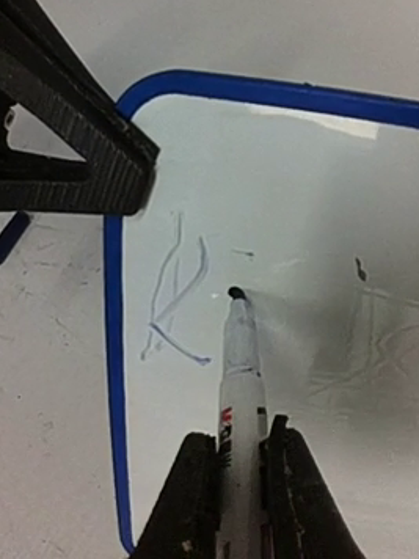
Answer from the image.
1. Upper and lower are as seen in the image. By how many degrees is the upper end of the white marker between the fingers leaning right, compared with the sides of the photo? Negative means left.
0
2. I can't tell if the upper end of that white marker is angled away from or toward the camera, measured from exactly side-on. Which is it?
Away from the camera.
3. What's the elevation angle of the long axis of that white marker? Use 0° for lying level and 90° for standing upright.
31 degrees.
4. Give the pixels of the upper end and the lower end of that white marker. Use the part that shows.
(241, 288) and (241, 558)
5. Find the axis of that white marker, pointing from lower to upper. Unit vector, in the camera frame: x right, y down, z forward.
[0.05, -0.47, 0.88]
